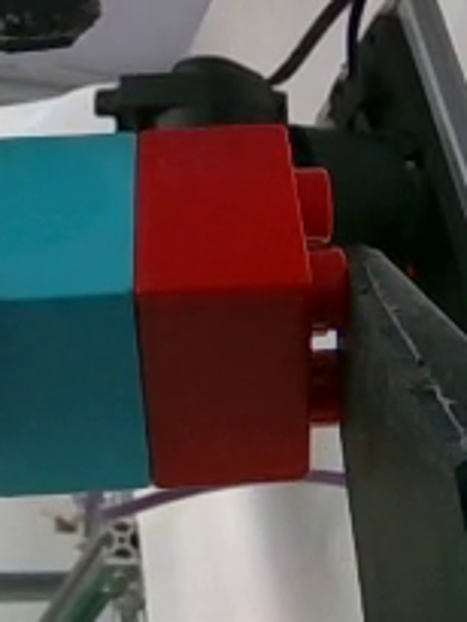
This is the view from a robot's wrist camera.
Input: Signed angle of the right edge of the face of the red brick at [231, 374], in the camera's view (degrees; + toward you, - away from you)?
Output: -2
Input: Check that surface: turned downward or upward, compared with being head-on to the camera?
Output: Down.
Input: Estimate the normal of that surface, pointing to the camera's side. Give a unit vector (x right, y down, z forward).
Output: [0.03, 0.64, -0.77]
